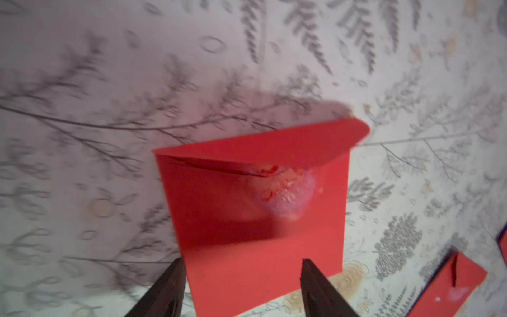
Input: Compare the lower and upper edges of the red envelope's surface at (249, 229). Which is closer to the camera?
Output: The upper edge
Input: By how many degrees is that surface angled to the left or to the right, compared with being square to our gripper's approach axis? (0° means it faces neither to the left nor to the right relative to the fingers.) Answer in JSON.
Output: {"direction": "right", "degrees": 18}
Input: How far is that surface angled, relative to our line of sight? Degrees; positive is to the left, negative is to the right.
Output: -21
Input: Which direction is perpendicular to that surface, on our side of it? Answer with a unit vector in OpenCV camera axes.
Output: [0.33, 0.23, -0.92]
